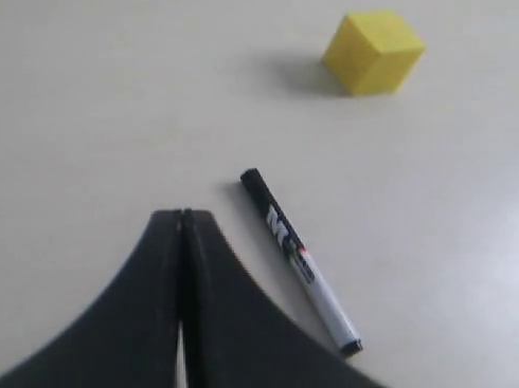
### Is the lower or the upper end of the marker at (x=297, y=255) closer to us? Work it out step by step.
Ends: lower (x=355, y=353); upper (x=247, y=170)
Axis, upper to lower (right, down, forward): (0.45, 0.78, -0.42)
Result: lower

